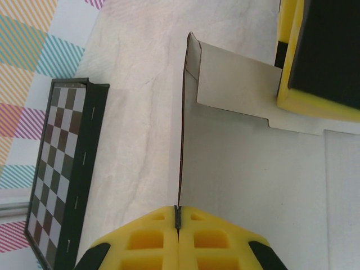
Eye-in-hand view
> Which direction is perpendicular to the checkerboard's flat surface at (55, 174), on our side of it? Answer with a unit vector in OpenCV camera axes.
x=-0.65, y=-0.12, z=-0.75
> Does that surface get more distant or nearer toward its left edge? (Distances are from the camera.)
more distant
